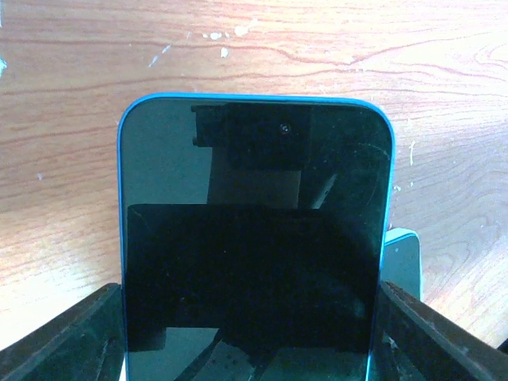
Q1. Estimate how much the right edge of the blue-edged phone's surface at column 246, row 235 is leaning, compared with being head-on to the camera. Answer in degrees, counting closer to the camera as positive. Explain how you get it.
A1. Normal (right, down, forward): (0.06, 0.16, -0.99)
Result: -2

